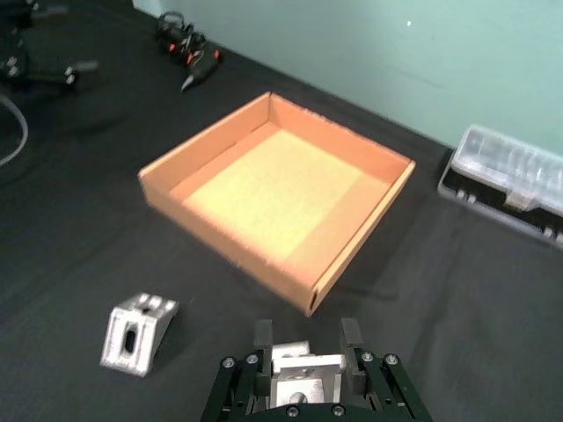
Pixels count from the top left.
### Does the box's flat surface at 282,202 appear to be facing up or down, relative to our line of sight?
Up

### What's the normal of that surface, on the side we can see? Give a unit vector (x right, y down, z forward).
[0.10, -0.66, -0.74]

